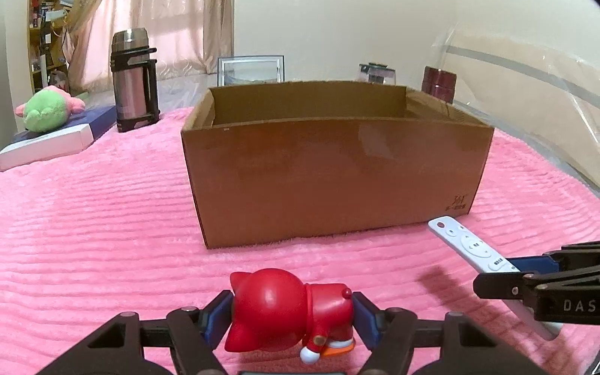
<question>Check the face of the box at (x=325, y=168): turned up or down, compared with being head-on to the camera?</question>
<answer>down</answer>
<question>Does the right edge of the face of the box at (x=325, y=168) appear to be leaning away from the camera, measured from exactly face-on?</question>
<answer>yes</answer>
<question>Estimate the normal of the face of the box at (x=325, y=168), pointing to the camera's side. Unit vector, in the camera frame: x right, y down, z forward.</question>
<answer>x=0.20, y=0.50, z=-0.84</answer>
